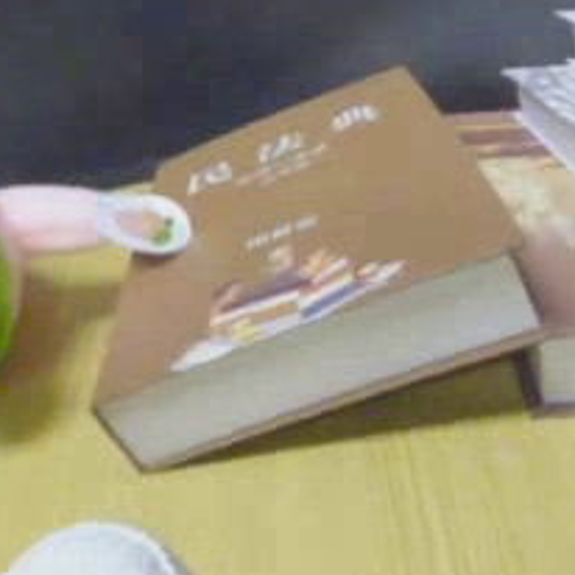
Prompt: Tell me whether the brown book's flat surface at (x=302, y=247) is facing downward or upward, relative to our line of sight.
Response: up

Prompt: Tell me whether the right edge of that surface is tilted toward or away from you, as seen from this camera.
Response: toward

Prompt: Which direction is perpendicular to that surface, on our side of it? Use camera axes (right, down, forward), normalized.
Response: x=-0.45, y=-0.77, z=-0.45

